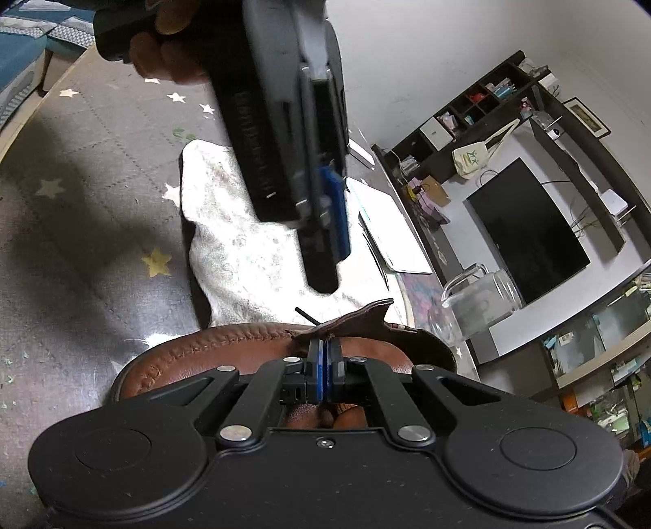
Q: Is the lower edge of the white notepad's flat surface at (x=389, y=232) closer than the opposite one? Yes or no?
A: Yes.
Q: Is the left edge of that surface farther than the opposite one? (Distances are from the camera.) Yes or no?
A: No.
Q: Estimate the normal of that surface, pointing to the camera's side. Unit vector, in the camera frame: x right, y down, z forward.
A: (0.66, -0.51, -0.55)
